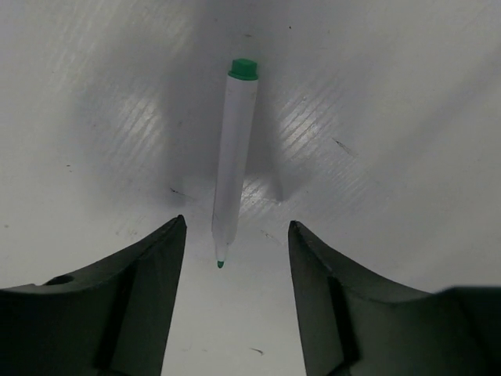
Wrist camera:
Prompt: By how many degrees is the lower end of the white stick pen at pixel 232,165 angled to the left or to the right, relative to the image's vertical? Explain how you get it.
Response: Ends: lower 219,267; upper 245,59
Result: to the left by 7 deg

